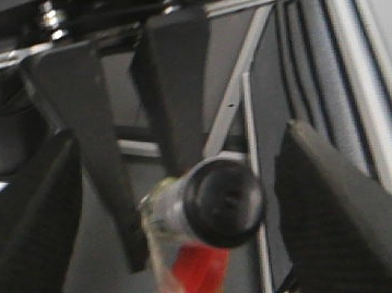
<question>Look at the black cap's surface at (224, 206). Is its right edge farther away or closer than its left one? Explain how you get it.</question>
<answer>Normal (right, down, forward): (0.29, 0.01, -0.96)
Result: farther away</answer>
